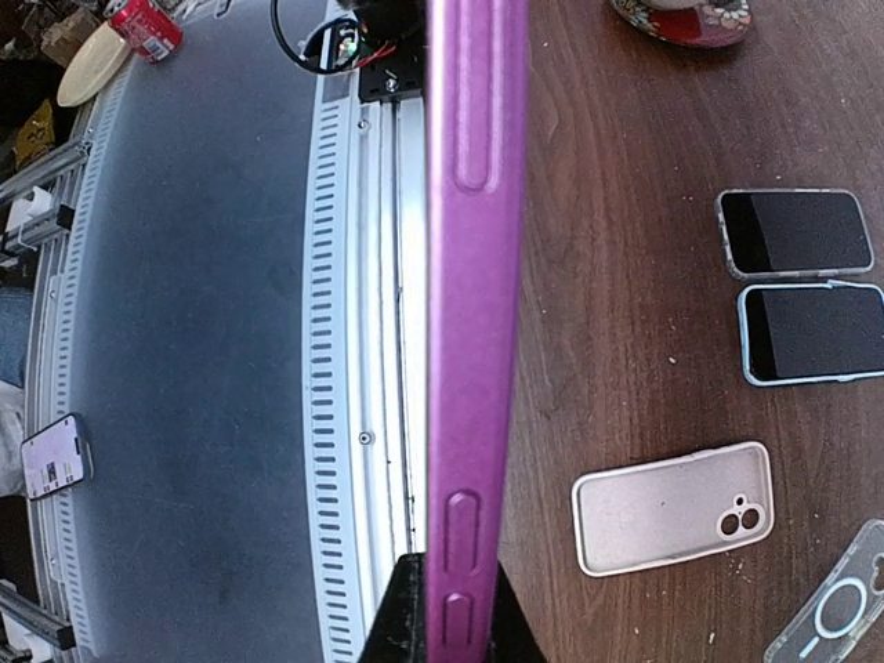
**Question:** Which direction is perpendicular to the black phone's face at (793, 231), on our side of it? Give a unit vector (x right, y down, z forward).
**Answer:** [-0.22, -0.19, -0.96]

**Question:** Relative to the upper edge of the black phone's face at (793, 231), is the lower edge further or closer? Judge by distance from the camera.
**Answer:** closer

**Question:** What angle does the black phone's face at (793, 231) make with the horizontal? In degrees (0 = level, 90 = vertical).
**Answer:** 1°

